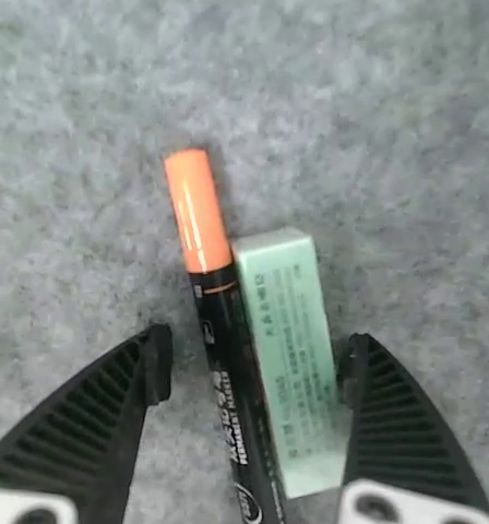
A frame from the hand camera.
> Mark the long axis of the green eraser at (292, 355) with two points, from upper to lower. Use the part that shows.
(269, 231) and (318, 494)
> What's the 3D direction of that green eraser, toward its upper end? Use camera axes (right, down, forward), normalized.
x=-0.19, y=-0.96, z=-0.21
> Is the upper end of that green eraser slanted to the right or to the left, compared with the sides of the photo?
Left.
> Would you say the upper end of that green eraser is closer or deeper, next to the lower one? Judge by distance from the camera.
Closer.
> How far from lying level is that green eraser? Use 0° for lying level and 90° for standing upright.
0°.
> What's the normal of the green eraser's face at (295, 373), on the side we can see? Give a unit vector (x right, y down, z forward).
x=0.14, y=0.18, z=-0.97
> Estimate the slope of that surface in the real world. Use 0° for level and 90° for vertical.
3°.
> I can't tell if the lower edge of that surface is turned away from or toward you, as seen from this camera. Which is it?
Away.
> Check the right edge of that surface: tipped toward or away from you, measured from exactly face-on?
Away.
